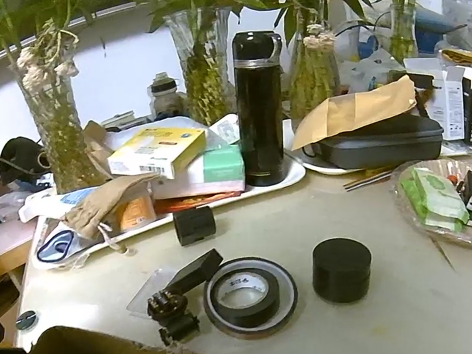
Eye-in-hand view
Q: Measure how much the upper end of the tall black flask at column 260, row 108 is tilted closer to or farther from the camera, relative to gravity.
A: closer by 1 degree
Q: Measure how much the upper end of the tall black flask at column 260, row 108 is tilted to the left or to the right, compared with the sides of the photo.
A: left by 7 degrees
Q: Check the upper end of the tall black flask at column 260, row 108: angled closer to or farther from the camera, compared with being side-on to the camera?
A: closer
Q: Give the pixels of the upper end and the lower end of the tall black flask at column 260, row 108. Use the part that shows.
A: column 250, row 31 and column 269, row 187
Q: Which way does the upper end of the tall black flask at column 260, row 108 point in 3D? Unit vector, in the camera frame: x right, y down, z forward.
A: [-0.16, -0.89, -0.42]
